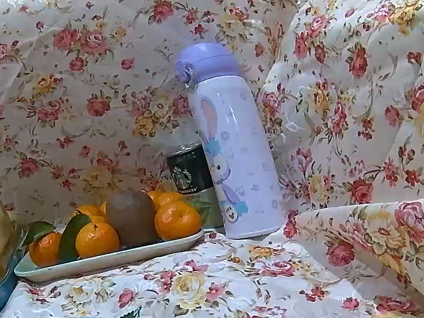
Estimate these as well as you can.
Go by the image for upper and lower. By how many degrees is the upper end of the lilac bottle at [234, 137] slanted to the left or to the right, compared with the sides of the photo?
17 deg left
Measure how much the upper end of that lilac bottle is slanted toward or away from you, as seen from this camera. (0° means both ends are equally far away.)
9 deg away
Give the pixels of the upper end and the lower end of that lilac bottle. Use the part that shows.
[200, 42] and [258, 235]
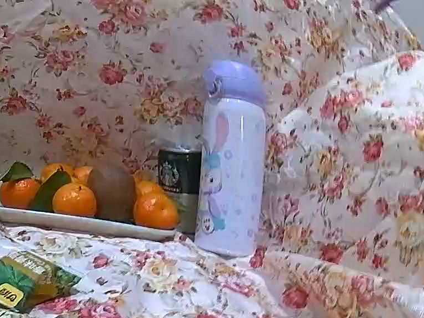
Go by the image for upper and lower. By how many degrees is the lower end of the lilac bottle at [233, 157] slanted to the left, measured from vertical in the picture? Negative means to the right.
5
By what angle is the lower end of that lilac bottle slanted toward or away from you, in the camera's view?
8 deg toward
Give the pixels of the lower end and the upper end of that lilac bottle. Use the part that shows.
[221, 254] and [236, 61]
